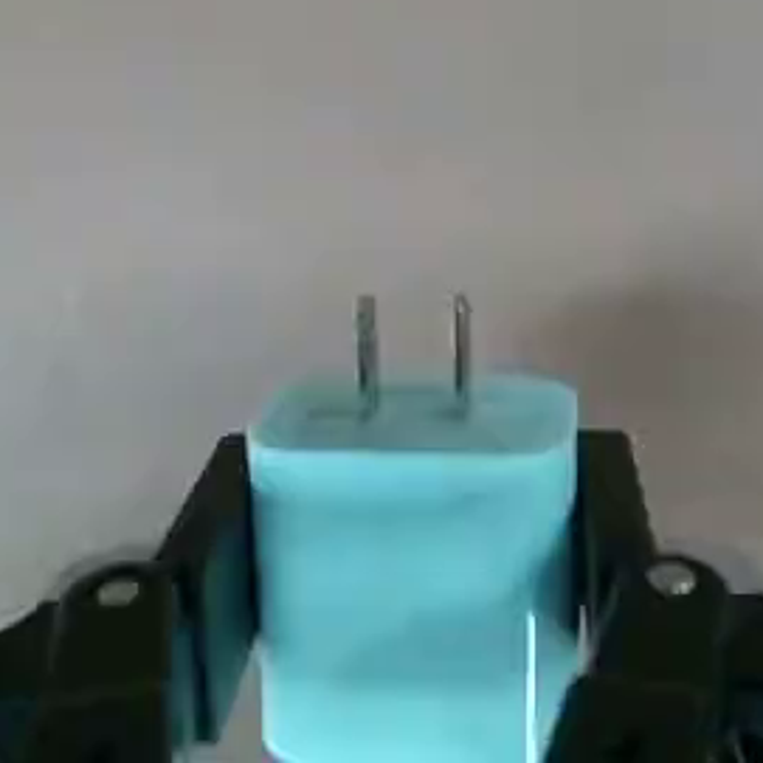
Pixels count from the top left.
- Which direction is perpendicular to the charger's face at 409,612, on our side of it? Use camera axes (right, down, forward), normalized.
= (-0.17, 0.38, -0.91)
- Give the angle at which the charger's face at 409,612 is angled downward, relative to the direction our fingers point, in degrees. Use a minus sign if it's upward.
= 1
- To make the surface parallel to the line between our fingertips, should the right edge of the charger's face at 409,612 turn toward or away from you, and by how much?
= turn it 4 degrees away from me
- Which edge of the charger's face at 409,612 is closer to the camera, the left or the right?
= the right edge
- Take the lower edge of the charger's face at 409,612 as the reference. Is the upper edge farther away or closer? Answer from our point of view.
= closer
